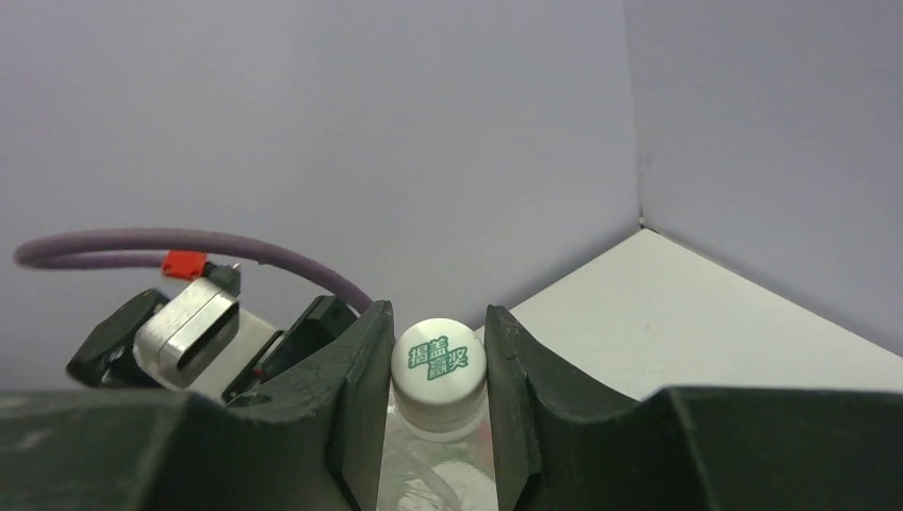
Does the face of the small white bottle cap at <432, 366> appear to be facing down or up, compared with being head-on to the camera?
up

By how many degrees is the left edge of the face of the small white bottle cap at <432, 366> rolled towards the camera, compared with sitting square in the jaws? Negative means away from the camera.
-7

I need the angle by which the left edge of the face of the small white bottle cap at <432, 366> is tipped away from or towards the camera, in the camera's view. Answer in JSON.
{"direction": "away", "degrees": 8}

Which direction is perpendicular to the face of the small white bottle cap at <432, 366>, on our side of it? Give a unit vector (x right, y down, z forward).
x=-0.10, y=-0.53, z=-0.84

